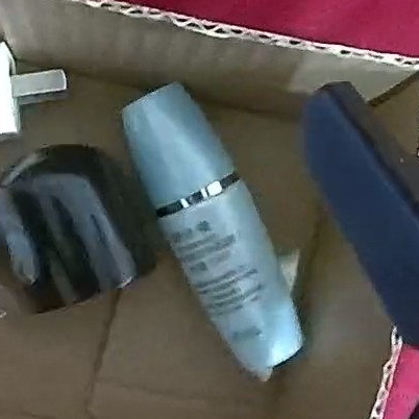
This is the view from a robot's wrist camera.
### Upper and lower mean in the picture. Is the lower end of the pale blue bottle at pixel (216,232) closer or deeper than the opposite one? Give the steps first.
Ends: lower (280,371); upper (150,91)
Axis, upper to lower (right, down, forward): [0.42, 0.90, 0.15]
Result: deeper

